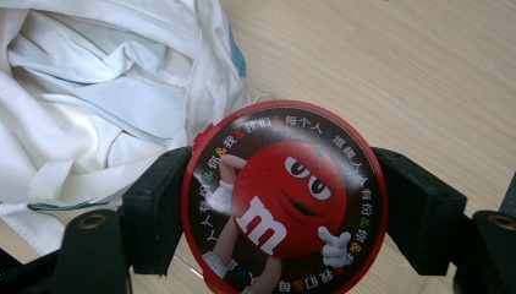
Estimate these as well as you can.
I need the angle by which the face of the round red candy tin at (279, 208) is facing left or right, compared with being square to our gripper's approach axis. 0°.
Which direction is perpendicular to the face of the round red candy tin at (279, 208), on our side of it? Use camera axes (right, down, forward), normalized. x=0.02, y=-0.02, z=-1.00
